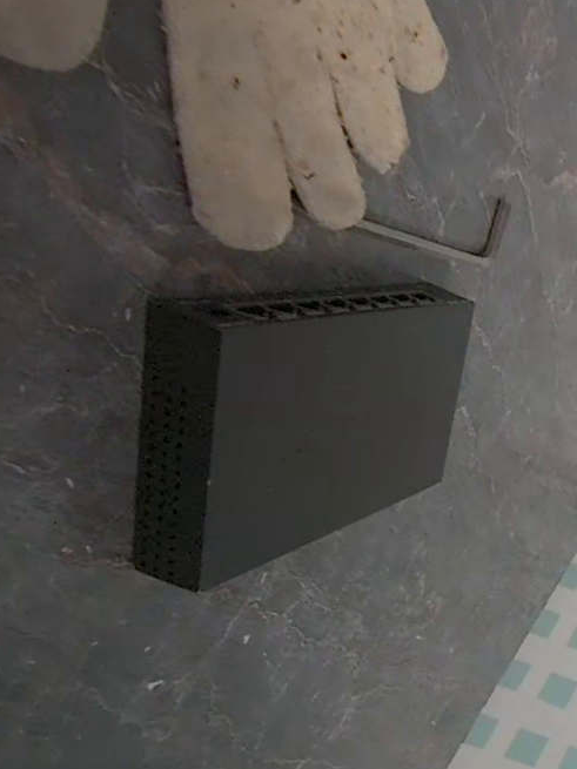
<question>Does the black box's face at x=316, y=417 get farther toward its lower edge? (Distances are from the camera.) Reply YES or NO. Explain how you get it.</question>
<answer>Normal (right, down, forward): [0.77, 0.31, -0.56]
Result: YES</answer>
